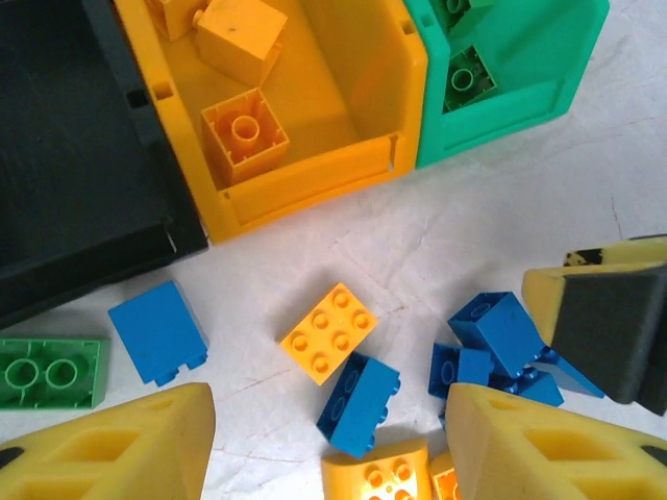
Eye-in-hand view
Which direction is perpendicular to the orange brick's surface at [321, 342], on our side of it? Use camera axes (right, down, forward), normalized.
[0.25, -0.12, -0.96]
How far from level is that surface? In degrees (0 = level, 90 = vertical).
1 degree
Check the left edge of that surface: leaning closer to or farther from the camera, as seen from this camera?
Closer to the camera
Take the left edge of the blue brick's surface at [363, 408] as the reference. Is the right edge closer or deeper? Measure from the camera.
Deeper
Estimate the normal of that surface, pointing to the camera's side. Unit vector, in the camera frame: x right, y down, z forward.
[0.25, -0.13, -0.96]
